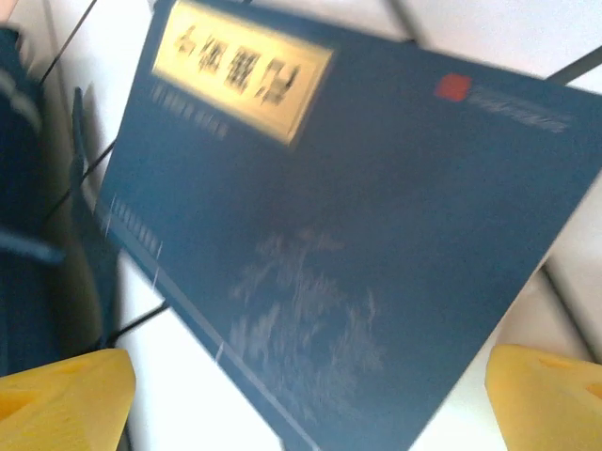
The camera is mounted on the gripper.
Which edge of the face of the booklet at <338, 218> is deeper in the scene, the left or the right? left
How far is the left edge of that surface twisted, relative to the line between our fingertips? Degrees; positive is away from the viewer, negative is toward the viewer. 34
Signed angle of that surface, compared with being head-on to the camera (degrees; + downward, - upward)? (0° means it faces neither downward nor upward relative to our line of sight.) -4
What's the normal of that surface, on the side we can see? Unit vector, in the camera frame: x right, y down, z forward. x=-0.57, y=-0.05, z=-0.82
